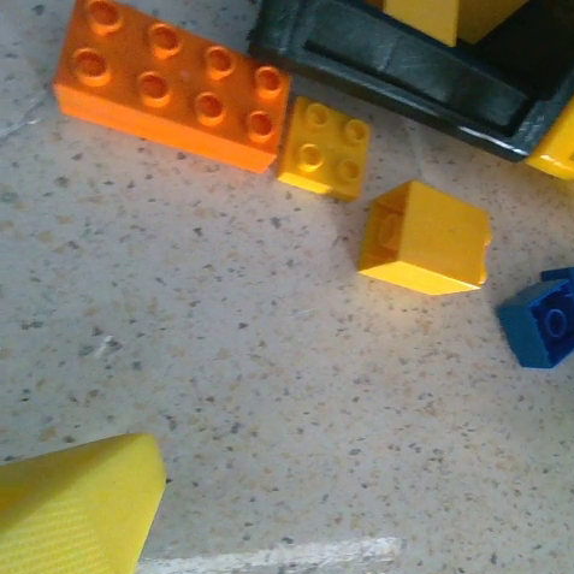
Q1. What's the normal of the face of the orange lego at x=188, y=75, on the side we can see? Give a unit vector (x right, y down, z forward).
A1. (0.31, -0.04, -0.95)

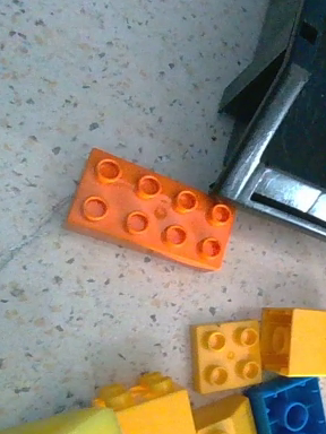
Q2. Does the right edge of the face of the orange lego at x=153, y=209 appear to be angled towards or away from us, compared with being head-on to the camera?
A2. away from us

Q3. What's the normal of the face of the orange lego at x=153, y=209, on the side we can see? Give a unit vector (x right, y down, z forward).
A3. (0.26, -0.12, -0.96)

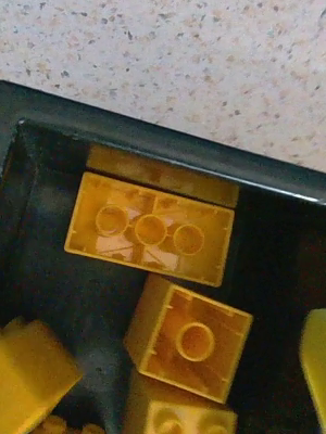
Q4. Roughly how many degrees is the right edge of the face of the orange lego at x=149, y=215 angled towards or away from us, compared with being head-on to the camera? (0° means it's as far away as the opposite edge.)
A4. 7 degrees away from us

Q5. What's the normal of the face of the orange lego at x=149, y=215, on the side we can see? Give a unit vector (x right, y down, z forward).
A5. (0.15, 0.07, -0.99)

